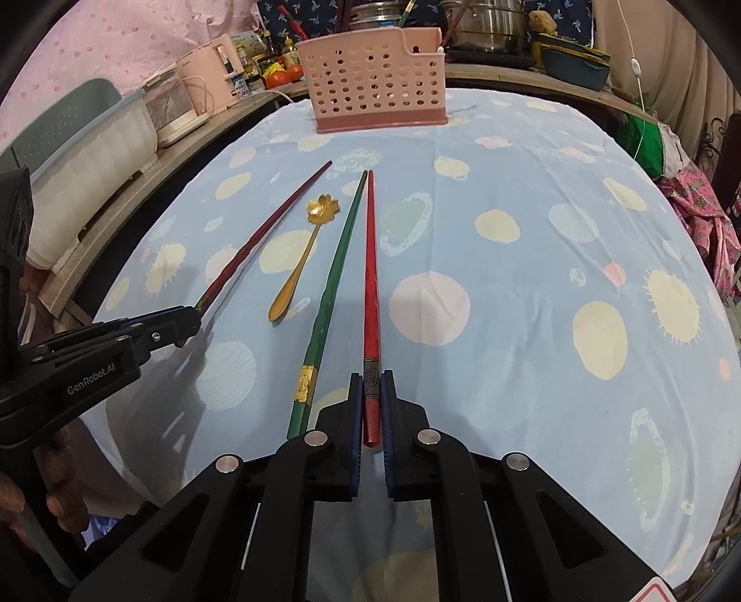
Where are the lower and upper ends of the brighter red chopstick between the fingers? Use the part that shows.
(372,446) and (370,171)

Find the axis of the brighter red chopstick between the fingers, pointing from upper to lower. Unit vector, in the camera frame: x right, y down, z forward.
(0.00, 0.75, -0.66)

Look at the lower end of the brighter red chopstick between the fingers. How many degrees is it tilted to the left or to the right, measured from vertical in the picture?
0°

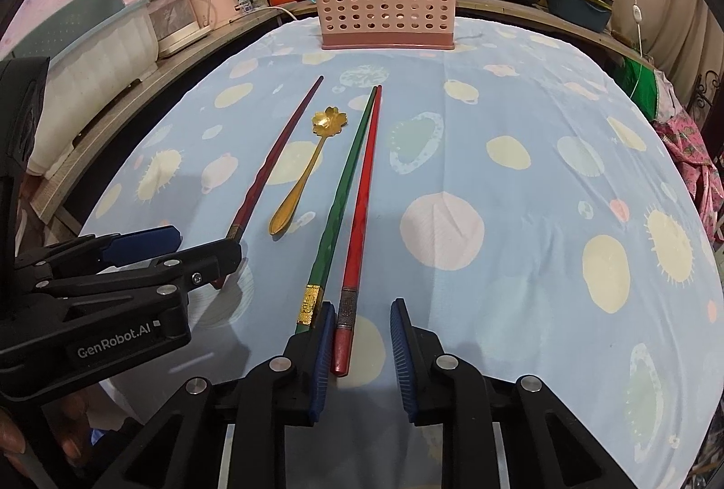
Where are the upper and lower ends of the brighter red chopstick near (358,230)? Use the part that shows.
(379,85) and (337,376)

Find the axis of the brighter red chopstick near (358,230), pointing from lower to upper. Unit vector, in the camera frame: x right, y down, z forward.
(0.11, -0.84, 0.52)

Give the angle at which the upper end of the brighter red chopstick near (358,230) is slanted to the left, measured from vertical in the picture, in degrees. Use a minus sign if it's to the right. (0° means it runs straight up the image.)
-8

